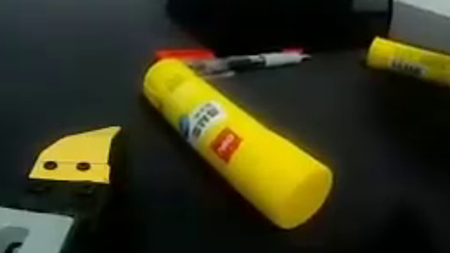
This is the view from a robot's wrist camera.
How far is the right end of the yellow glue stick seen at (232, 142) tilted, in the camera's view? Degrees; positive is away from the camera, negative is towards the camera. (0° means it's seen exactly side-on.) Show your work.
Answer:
Ends: right (318, 210); left (153, 66)
Axis, left to right (right, down, forward): [0.55, 0.49, -0.68]
Result: -44
